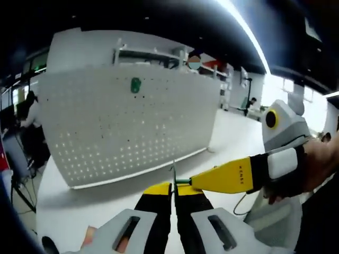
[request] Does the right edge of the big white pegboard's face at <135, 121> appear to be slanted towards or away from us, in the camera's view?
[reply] Away from us.
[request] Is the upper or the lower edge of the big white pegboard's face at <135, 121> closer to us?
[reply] The upper edge.
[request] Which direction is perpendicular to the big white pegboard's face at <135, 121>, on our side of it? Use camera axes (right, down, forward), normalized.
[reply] [0.56, 0.34, -0.76]
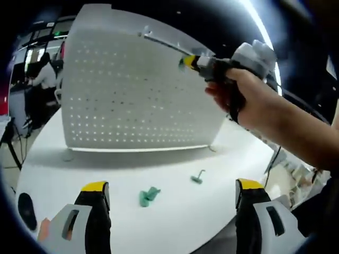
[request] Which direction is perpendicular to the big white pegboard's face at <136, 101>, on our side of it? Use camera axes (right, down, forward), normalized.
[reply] [0.45, 0.49, -0.75]
